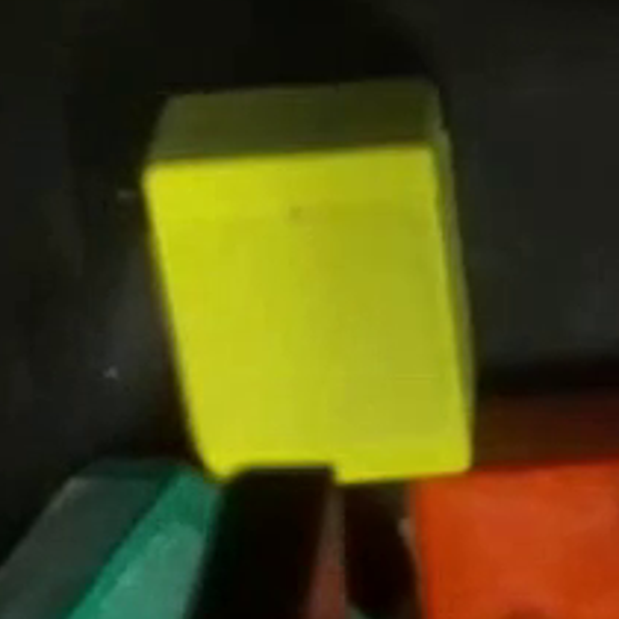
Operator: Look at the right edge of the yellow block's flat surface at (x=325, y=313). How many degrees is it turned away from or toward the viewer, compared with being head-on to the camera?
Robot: 4 degrees toward the viewer.
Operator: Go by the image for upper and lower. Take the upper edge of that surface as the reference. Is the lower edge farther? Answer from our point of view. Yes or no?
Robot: Yes.
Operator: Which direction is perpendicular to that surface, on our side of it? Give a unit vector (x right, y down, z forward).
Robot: (-0.08, 0.42, -0.90)
